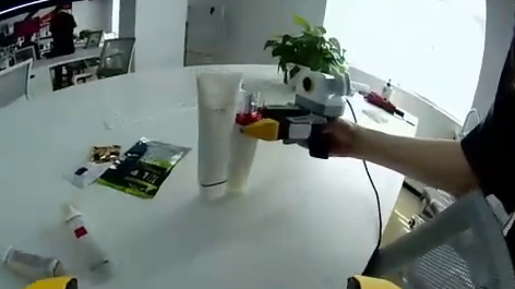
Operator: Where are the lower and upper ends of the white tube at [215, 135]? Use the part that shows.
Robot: [211, 198] and [219, 72]
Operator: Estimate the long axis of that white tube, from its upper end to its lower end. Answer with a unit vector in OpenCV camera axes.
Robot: (-0.15, 0.88, 0.44)
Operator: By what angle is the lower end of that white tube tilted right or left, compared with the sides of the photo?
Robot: left by 3°
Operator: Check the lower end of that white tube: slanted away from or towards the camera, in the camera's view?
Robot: away
